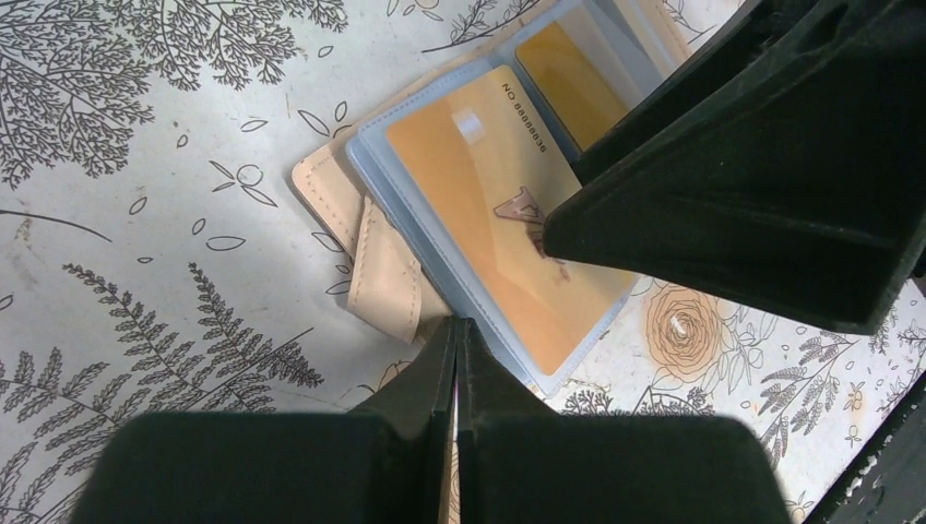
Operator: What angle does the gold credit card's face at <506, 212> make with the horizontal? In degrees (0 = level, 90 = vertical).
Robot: 6°.
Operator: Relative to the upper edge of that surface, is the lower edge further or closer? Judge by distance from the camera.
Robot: Closer.
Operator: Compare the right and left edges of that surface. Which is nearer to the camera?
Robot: The left edge.
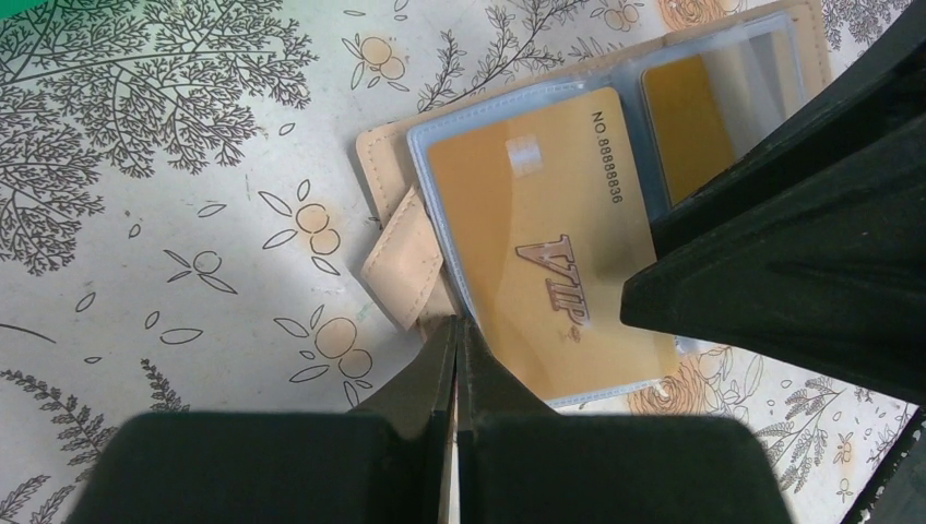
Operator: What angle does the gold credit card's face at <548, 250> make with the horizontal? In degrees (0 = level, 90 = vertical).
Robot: 33°.
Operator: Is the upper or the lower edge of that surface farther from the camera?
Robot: The lower edge.
